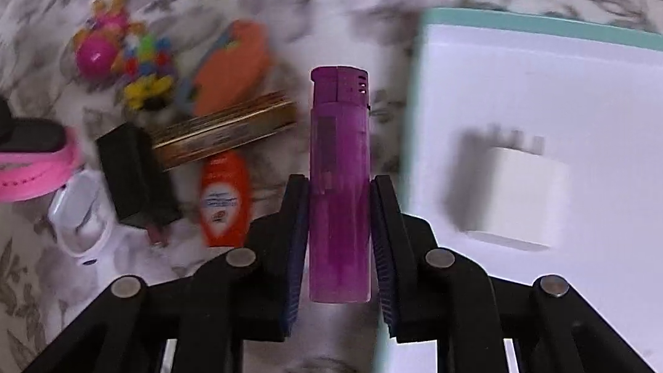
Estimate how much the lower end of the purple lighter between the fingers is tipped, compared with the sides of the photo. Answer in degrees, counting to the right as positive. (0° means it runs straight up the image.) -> 0
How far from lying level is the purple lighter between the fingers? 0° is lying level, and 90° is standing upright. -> 15 degrees
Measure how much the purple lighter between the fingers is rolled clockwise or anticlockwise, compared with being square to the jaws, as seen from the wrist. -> 0 degrees
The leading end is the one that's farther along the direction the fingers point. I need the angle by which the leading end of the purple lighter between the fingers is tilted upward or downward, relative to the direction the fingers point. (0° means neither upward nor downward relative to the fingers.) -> 61 degrees upward
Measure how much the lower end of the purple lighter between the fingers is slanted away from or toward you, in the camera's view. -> 1 degree away from me
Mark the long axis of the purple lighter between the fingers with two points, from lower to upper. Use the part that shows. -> x=339, y=303 and x=339, y=66
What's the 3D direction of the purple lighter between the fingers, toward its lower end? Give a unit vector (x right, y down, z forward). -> x=0.00, y=1.00, z=0.02
